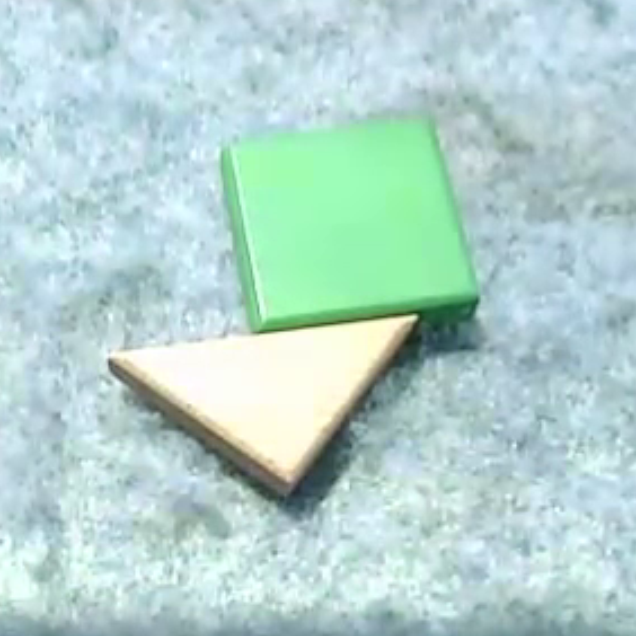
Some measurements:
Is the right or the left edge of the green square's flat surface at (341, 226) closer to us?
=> Left
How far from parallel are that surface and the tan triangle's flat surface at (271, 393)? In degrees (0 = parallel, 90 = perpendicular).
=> 1 deg
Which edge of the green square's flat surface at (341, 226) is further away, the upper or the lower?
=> Upper
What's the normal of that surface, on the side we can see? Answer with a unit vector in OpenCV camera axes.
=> x=0.10, y=-0.46, z=-0.88
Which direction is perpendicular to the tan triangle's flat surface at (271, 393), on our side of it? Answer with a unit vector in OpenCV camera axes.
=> x=0.13, y=-0.47, z=-0.87
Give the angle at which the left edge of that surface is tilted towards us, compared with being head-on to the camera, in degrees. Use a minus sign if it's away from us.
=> 6
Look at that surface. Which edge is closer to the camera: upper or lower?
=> Lower
